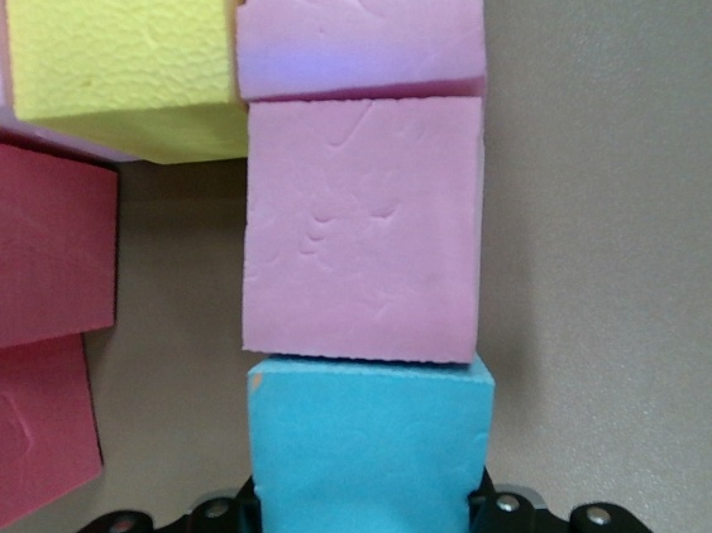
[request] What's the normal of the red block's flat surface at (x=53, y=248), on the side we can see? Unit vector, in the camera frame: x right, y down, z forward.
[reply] [0.97, 0.03, -0.25]
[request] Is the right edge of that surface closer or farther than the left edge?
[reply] farther
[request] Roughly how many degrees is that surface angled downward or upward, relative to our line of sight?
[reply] down by 1°
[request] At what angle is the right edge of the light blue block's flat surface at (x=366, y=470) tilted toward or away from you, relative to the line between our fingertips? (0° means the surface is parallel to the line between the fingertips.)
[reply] toward by 1°
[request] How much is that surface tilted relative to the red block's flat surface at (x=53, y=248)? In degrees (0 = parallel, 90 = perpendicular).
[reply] 82°
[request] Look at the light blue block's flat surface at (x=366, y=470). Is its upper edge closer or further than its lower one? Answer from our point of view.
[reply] closer
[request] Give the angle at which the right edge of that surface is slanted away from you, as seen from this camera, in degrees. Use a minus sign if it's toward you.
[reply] -6
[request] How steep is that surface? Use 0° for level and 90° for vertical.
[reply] 9°
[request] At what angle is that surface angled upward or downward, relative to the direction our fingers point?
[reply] down by 2°
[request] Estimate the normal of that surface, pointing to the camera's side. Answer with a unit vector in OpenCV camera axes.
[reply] [-0.12, 0.12, -0.99]
